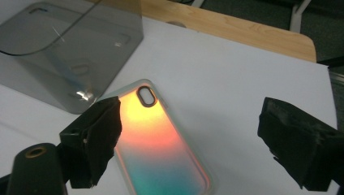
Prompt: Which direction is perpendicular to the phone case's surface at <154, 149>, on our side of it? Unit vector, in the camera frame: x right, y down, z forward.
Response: [0.03, -0.52, -0.85]

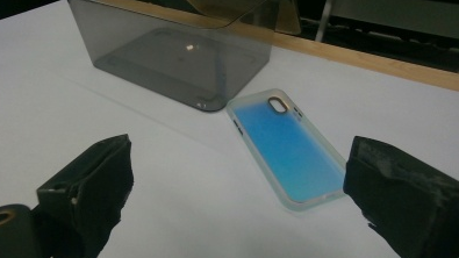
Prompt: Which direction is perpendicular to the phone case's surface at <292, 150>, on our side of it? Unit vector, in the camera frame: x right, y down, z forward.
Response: [0.04, -0.72, -0.69]

